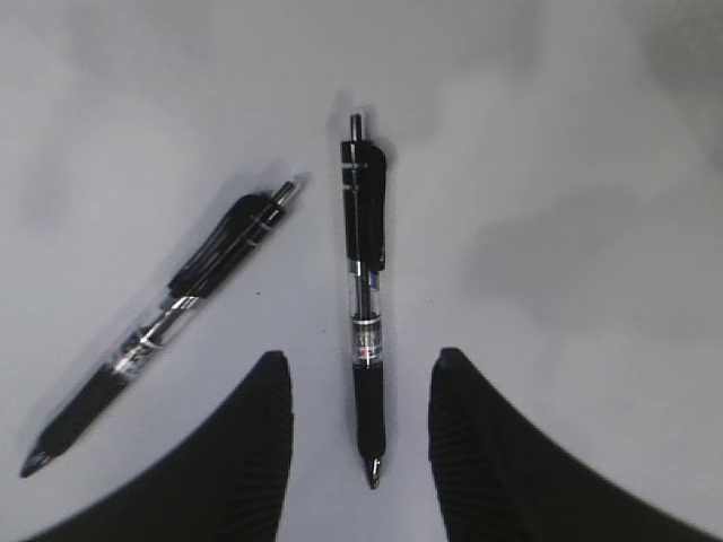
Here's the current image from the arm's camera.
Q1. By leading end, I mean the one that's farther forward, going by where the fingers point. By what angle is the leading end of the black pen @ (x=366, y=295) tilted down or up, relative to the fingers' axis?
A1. up by 75°

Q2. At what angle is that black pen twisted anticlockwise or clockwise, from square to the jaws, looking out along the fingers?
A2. anticlockwise by 1°

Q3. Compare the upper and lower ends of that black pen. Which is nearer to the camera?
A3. the upper end

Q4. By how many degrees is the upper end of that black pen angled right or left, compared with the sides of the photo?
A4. left by 1°

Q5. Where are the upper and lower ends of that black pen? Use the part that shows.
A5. (x=362, y=114) and (x=370, y=488)

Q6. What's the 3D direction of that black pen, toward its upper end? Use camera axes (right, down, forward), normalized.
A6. (-0.02, -0.98, -0.21)

